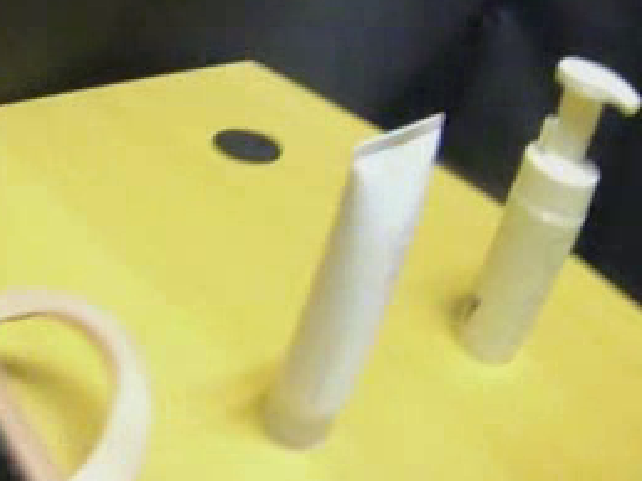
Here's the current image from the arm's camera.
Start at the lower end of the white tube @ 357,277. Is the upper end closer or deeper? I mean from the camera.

closer

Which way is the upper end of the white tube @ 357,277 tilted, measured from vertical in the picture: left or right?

right

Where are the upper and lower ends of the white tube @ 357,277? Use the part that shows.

409,105 and 283,444

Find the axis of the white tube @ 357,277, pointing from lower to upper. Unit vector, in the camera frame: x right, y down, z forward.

[0.21, -0.75, -0.62]

